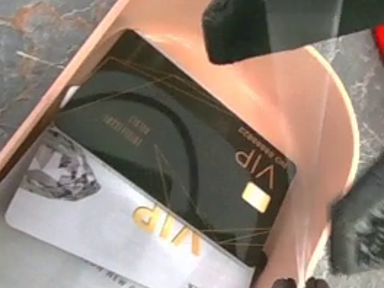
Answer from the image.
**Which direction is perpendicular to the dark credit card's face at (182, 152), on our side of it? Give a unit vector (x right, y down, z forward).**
x=0.47, y=-0.36, z=-0.80

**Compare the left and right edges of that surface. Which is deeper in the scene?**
the right edge

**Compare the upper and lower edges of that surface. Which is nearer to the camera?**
the lower edge

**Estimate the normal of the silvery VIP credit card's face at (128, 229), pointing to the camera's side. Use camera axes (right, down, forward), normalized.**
x=0.44, y=-0.31, z=-0.84

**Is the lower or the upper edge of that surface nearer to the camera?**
the lower edge

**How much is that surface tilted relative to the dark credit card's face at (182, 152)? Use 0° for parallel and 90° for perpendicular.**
4 deg

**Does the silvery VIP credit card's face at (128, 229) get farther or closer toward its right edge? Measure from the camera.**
farther

